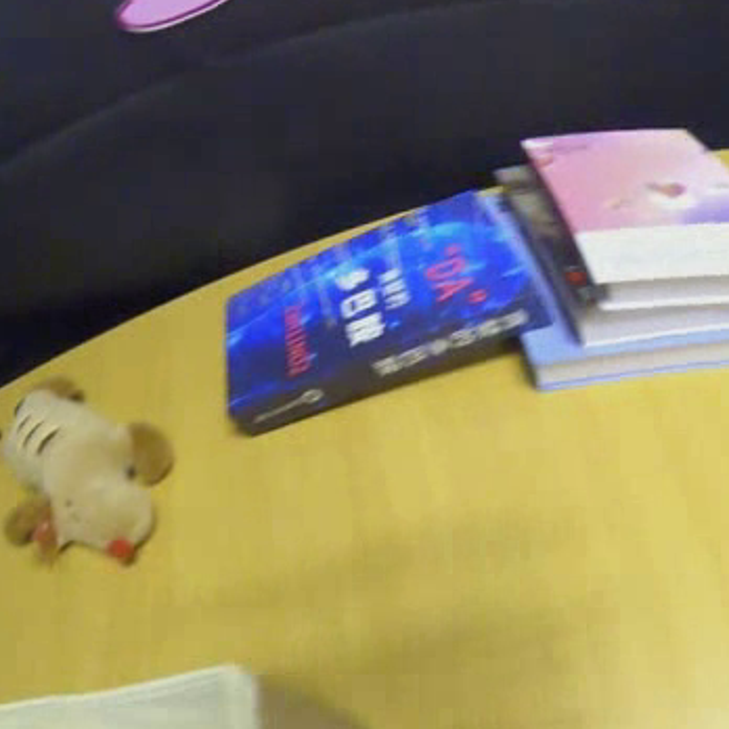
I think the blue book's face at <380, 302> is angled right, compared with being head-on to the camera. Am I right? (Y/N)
N
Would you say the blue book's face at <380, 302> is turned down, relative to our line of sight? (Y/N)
N
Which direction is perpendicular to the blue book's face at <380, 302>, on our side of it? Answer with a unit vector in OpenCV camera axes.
(-0.46, -0.59, -0.66)
